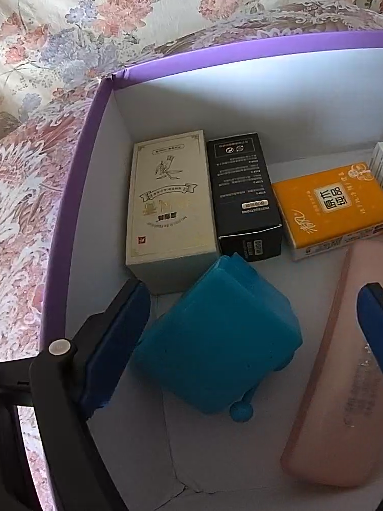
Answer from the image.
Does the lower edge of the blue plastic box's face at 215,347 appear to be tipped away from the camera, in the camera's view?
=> Yes
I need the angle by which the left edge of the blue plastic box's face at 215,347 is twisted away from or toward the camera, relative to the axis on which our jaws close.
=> 2 degrees toward the camera
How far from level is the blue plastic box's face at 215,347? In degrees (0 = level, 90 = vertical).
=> 38 degrees
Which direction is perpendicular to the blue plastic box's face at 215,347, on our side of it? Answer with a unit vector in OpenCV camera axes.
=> (-0.15, 0.20, -0.97)
